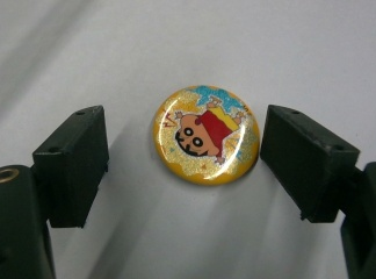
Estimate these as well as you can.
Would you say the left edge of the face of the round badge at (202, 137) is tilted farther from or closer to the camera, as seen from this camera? Closer to the camera.
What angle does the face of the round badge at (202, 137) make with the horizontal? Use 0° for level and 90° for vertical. 4°.
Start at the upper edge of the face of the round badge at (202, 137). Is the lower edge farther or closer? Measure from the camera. Closer.
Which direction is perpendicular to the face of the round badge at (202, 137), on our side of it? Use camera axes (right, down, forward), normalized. (0.08, -0.30, -0.95)
